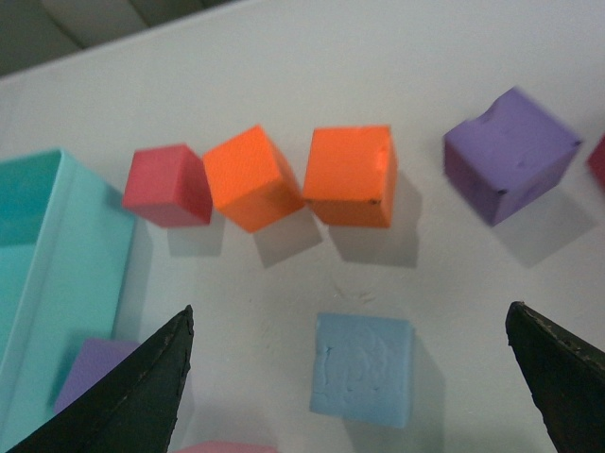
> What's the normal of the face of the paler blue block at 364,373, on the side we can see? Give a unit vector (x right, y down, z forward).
x=-0.35, y=-0.33, z=-0.88
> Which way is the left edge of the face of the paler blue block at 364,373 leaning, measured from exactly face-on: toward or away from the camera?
Away.
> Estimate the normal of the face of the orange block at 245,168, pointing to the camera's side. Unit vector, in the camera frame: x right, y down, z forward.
x=-0.30, y=-0.33, z=-0.89
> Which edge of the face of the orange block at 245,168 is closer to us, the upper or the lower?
Lower.
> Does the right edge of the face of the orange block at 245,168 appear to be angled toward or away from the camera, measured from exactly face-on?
Toward.
